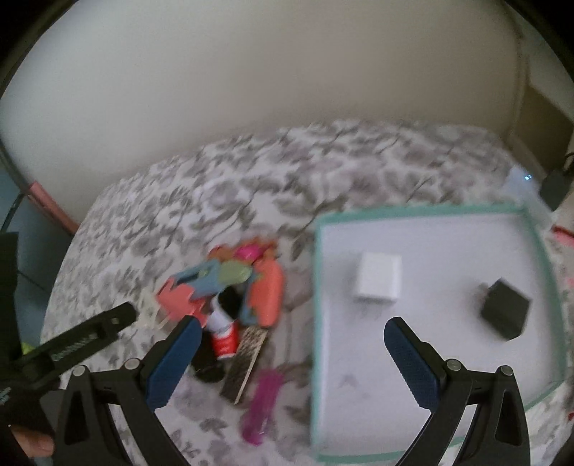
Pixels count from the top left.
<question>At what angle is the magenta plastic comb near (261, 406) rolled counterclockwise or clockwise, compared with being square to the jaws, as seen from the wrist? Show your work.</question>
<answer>Ends: upper (275, 369); lower (247, 443)
Axis, lower to upper (right, down, forward): [0.32, -0.79, 0.52]
Fingers: [0.02, -0.17, 0.99]
Result: CW by 24 degrees.</answer>
